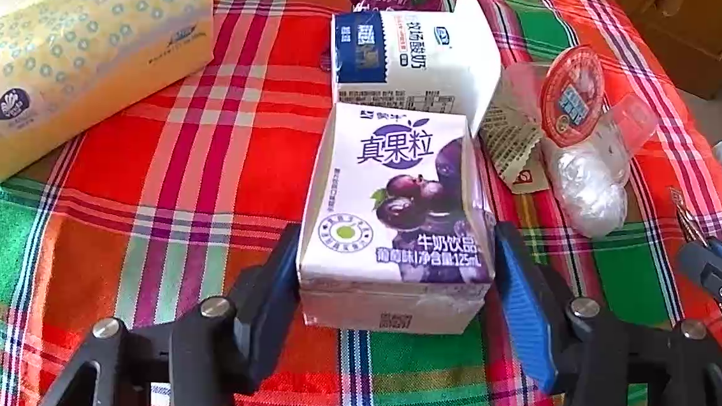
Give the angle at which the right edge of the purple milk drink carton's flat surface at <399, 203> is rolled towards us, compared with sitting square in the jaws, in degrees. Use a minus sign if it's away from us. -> -5
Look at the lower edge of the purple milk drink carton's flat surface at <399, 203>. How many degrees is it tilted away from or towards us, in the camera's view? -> towards by 37 deg
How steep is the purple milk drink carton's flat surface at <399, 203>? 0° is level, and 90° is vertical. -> 11 deg
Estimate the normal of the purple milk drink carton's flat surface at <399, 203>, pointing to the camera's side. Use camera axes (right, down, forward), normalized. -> x=0.03, y=-0.60, z=-0.80
